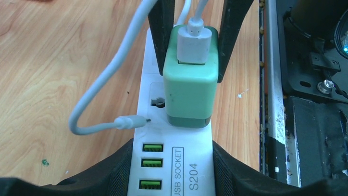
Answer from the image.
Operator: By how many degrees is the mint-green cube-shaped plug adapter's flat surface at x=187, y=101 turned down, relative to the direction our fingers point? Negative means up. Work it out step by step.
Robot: Normal (right, down, forward): (-0.13, 0.78, -0.61)
Fingers: (0.02, -0.70, 0.71)
Result: 7
